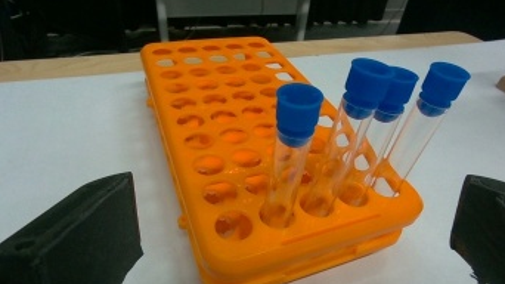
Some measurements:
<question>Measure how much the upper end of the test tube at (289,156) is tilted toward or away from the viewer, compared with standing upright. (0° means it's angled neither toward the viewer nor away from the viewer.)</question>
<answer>toward by 6°</answer>
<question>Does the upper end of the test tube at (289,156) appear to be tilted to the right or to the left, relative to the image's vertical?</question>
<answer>right</answer>
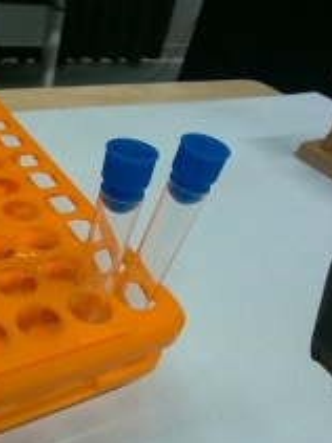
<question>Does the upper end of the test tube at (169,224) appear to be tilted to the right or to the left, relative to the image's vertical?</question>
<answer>right</answer>
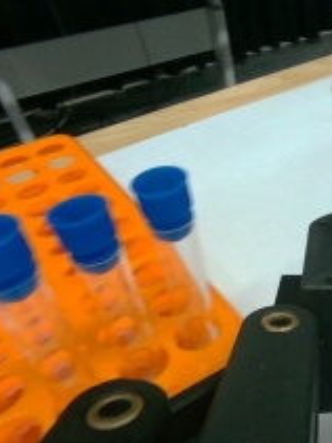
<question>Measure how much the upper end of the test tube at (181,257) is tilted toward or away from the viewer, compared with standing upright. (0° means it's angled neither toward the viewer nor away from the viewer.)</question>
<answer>toward by 4°</answer>
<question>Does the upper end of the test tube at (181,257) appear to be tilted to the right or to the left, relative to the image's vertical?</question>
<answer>left</answer>
